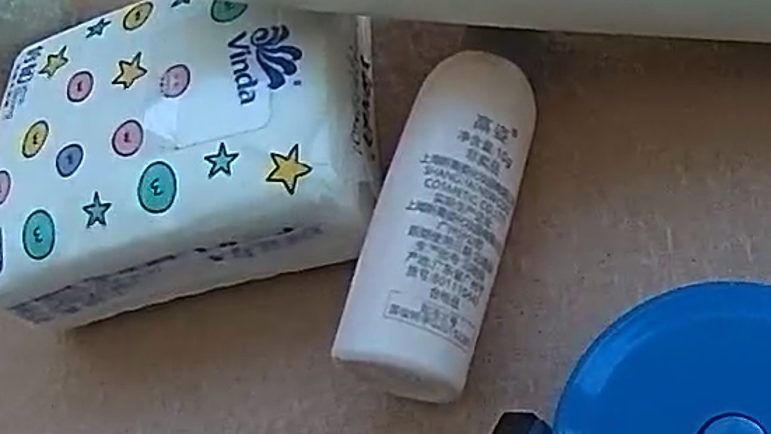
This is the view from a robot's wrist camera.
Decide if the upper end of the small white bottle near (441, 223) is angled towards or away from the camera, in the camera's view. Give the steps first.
Ends: upper (493, 53); lower (396, 395)
Axis, lower to upper (right, down, forward): (0.28, -0.89, 0.37)
Result: away

